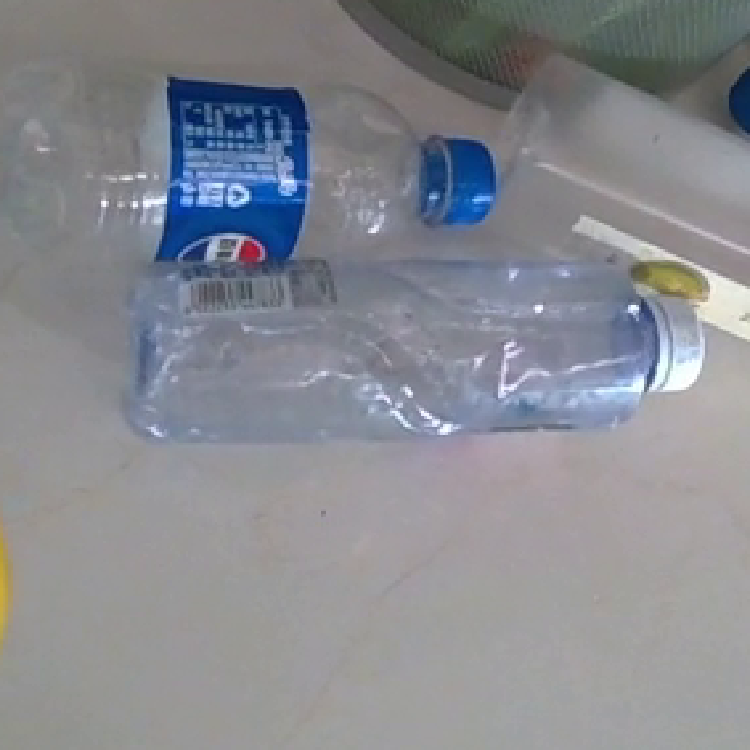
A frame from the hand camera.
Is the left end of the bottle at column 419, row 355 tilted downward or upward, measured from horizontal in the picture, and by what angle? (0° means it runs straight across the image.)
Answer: Down by 2 degrees
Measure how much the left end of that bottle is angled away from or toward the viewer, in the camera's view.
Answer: Toward by 20 degrees
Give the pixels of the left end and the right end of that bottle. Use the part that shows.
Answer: column 127, row 363 and column 703, row 345
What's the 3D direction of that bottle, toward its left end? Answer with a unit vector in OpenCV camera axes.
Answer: [-0.96, 0.03, -0.27]
